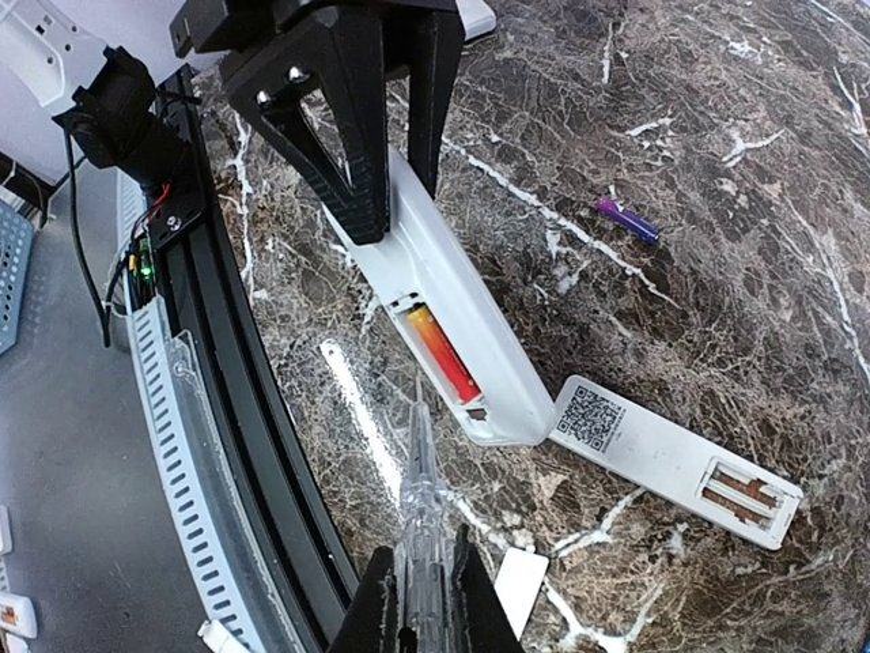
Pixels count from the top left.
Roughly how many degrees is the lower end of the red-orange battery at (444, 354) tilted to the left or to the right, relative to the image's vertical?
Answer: 33° right
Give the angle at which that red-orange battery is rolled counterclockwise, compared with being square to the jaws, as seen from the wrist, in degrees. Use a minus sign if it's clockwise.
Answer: 32
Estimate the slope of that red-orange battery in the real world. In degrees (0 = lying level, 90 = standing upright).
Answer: 37°
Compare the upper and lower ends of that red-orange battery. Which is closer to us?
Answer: upper
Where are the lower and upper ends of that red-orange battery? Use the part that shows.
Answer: (473, 399) and (414, 308)
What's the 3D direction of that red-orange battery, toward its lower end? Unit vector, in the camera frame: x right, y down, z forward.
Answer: (0.52, 0.82, 0.24)
